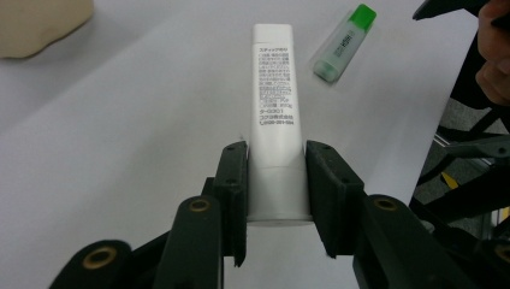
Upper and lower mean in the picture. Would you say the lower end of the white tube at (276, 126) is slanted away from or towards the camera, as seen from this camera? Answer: towards
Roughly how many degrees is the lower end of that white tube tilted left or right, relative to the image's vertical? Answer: 3° right
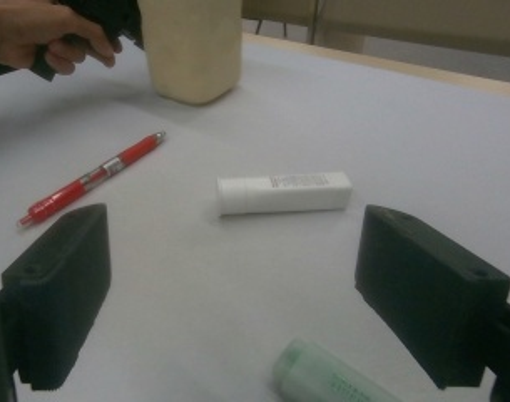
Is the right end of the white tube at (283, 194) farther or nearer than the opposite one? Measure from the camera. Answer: farther
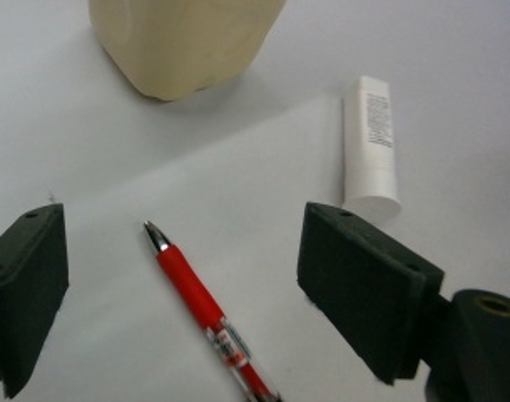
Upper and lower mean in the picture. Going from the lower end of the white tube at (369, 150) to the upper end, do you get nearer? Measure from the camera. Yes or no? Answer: no
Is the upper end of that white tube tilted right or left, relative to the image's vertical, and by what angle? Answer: 2° left
